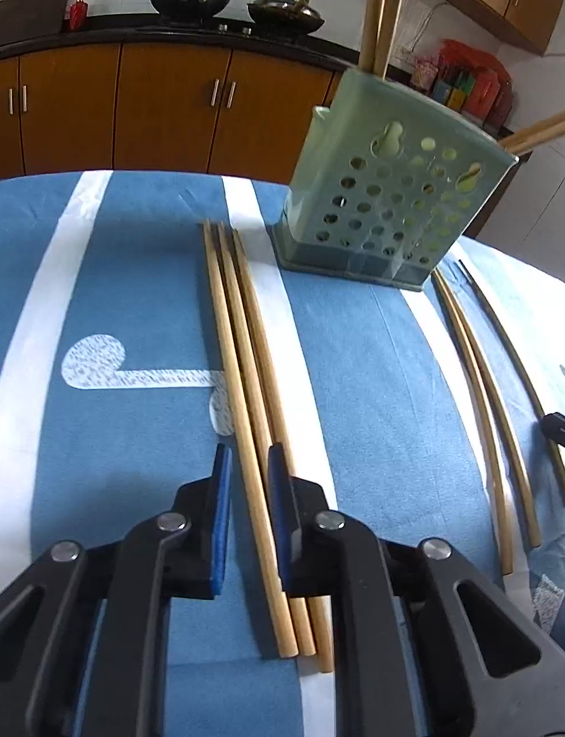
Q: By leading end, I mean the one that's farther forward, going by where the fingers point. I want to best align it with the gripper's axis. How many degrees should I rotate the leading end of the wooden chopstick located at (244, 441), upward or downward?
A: Turn it down by 42 deg
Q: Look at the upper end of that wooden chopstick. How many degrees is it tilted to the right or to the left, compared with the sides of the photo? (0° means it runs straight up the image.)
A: Left by 11 deg
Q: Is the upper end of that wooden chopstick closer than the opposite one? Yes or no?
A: No
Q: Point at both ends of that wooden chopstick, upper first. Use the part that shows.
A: (205, 221) and (289, 657)
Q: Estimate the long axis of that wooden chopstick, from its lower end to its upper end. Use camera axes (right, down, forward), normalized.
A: x=-0.23, y=-0.82, z=0.52
